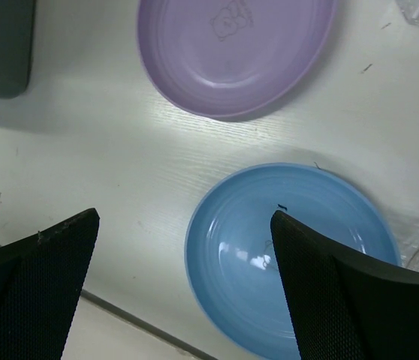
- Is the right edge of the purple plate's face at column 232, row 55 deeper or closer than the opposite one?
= Closer.
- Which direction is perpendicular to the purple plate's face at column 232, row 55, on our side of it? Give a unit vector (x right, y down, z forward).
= [-0.36, 0.10, -0.93]
